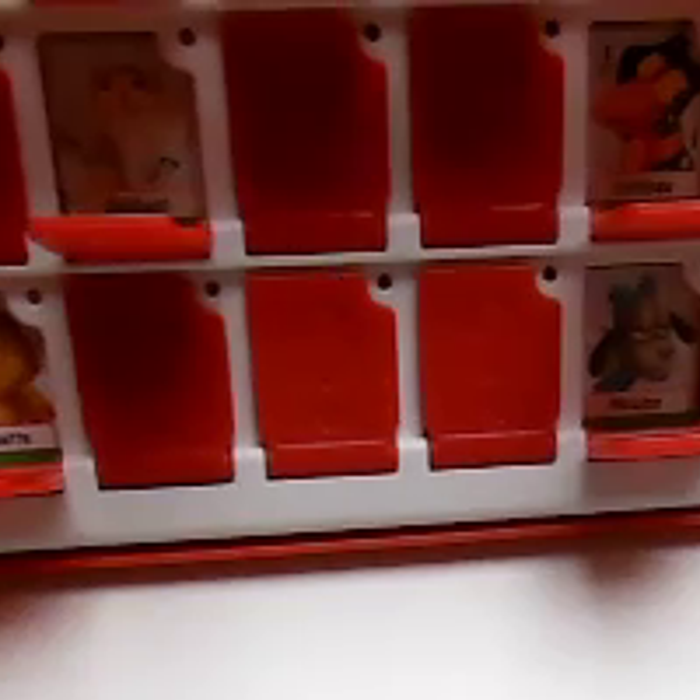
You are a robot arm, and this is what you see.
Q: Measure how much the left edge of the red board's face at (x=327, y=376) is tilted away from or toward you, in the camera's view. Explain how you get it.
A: Normal (right, down, forward): [0.06, 0.03, -1.00]
Result: Toward by 2°.
